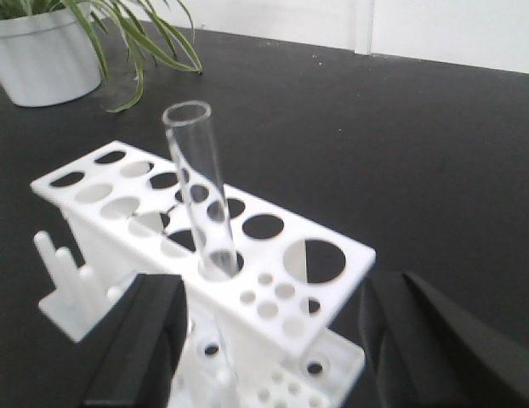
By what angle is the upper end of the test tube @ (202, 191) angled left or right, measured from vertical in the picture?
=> left by 13°
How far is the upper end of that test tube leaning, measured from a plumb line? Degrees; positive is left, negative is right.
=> 1
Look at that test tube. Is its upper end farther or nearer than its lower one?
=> nearer
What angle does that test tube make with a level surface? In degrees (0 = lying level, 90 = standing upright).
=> 87°
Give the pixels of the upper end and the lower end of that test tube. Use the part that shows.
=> (182, 102) and (222, 280)
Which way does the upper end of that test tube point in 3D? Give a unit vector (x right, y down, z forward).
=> [-0.08, -0.76, -0.65]
